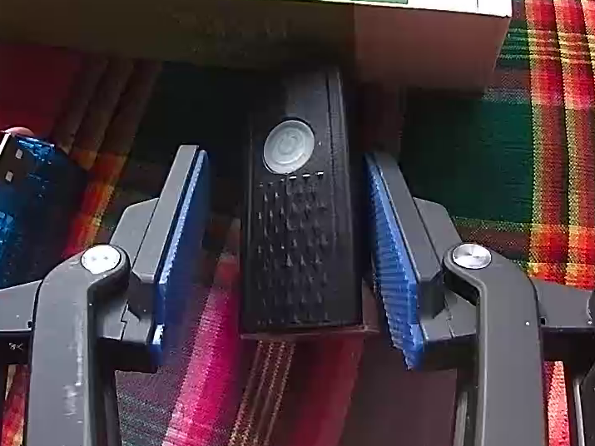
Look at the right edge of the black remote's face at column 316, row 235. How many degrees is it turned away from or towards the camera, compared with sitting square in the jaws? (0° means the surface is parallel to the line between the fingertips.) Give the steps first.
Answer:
Normal (right, down, forward): x=-0.25, y=-0.28, z=-0.93
Line between the fingertips: x=1.00, y=0.00, z=0.04
Result: 17° towards
